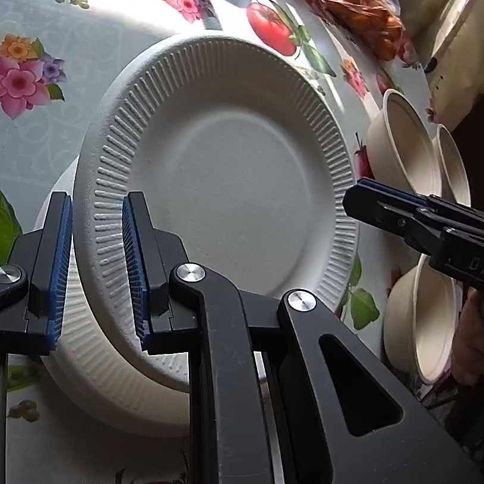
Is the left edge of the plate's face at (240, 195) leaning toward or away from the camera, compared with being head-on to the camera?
toward
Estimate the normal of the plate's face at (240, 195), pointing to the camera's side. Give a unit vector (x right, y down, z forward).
[0.67, -0.05, -0.74]
